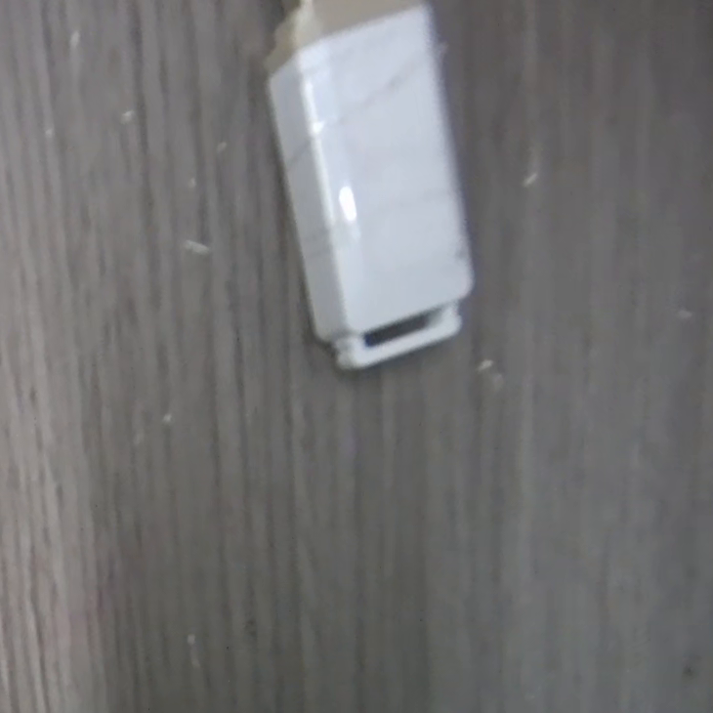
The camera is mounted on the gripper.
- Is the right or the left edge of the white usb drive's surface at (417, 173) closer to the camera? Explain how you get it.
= Normal (right, down, forward): [0.50, -0.07, -0.86]
Result: left
